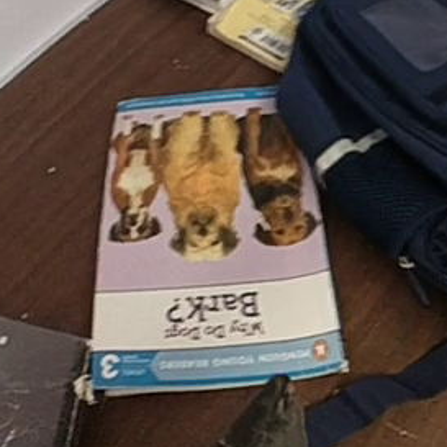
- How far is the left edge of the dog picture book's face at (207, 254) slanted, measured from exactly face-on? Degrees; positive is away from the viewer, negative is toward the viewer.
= 12
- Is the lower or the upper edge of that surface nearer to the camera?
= The lower edge.
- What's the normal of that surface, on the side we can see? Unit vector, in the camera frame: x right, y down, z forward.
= (-0.15, -0.51, -0.85)
